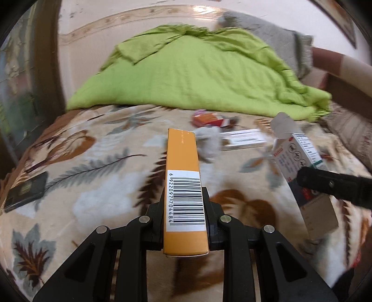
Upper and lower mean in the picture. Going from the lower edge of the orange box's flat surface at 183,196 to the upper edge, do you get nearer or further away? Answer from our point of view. further away
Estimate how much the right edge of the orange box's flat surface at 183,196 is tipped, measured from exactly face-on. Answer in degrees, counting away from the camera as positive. 7
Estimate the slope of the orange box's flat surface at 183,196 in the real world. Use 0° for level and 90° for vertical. 13 deg
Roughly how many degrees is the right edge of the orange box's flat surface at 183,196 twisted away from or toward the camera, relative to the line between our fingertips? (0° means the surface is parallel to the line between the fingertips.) away by 6 deg
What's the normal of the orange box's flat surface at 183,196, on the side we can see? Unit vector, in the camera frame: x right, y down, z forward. x=0.12, y=-0.69, z=-0.71
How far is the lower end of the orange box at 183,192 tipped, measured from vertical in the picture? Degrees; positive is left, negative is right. -3
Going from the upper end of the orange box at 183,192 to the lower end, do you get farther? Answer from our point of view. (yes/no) no
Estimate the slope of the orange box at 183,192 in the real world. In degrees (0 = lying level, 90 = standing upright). 13 deg
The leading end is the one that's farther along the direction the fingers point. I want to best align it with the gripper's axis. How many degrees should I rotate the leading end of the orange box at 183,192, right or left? turn it right by 3 deg
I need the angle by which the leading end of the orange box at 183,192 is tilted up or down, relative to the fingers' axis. up by 32 deg
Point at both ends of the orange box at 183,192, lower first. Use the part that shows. 187,256 and 180,128
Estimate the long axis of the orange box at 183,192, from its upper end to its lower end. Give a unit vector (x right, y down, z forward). x=0.05, y=0.72, z=-0.69
